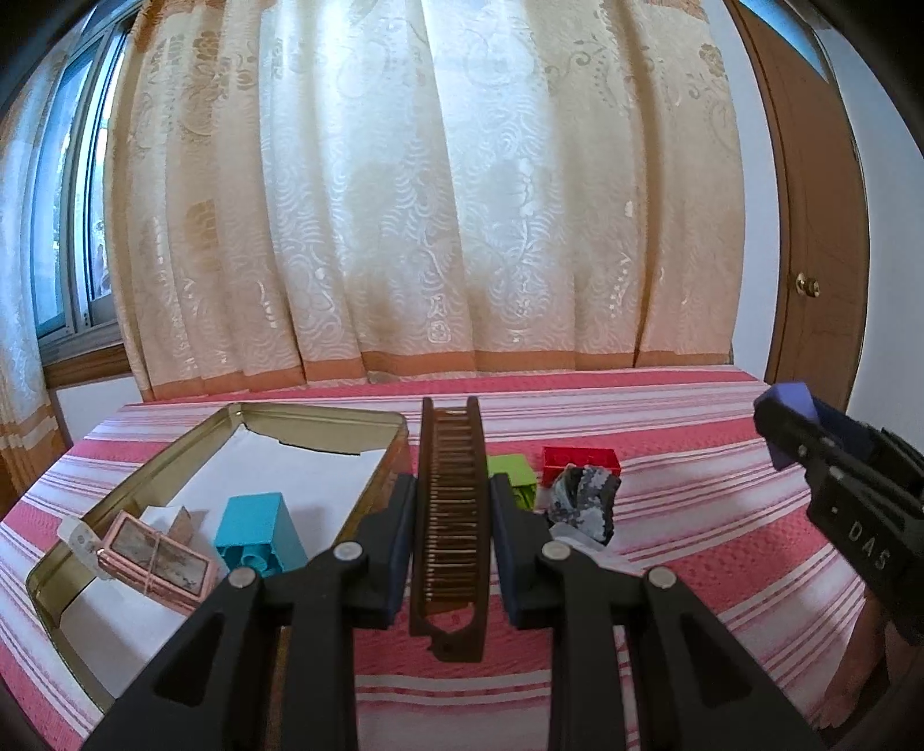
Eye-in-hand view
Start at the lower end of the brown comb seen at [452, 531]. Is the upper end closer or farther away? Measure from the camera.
Farther away
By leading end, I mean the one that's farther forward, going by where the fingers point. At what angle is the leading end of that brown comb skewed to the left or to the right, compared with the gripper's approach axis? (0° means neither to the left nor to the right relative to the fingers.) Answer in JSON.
{"direction": "right", "degrees": 2}
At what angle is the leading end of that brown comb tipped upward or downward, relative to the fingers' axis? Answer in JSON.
{"direction": "up", "degrees": 31}
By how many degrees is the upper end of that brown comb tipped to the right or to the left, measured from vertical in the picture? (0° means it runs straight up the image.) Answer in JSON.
{"direction": "right", "degrees": 1}
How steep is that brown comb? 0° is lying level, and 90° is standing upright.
22 deg
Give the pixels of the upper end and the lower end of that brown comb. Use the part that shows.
[455, 397] and [449, 663]
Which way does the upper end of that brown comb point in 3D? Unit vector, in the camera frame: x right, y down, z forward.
(0.00, -0.68, 0.73)
